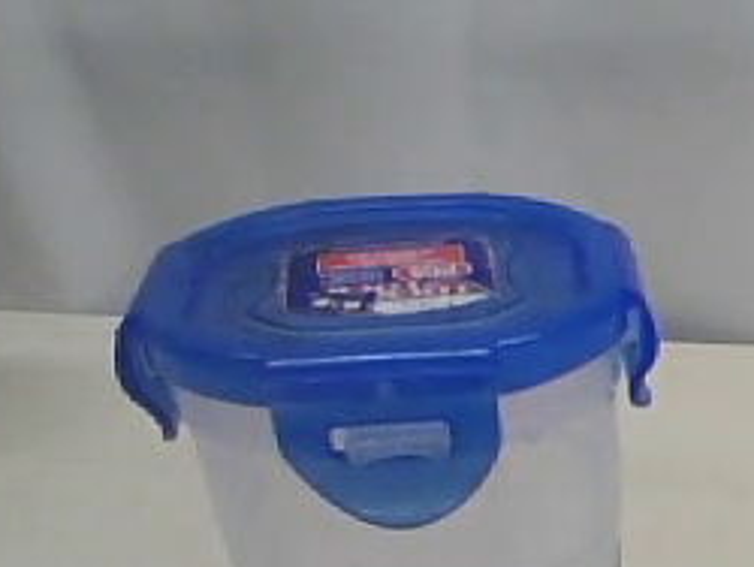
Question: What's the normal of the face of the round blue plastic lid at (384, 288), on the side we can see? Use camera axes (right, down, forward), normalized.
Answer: x=-0.13, y=-0.94, z=-0.33

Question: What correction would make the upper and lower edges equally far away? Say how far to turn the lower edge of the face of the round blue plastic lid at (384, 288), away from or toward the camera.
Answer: Turn it 71° away from the camera

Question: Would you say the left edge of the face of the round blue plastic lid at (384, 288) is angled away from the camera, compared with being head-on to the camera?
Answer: Yes

